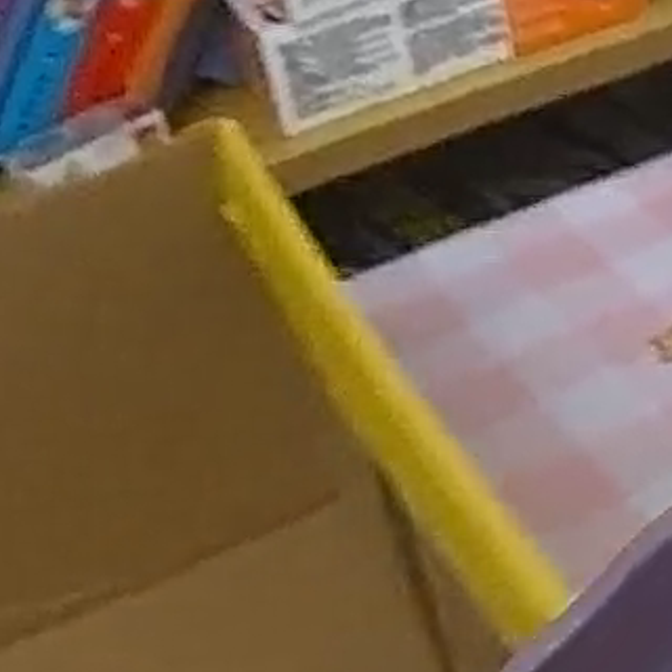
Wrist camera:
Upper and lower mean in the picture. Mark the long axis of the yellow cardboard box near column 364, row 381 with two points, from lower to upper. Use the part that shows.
column 537, row 629 and column 200, row 127

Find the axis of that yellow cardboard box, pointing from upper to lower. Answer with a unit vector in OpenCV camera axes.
x=0.29, y=0.43, z=-0.85

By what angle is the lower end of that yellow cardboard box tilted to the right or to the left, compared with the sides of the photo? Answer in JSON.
{"direction": "right", "degrees": 34}

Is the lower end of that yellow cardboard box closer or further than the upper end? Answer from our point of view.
closer

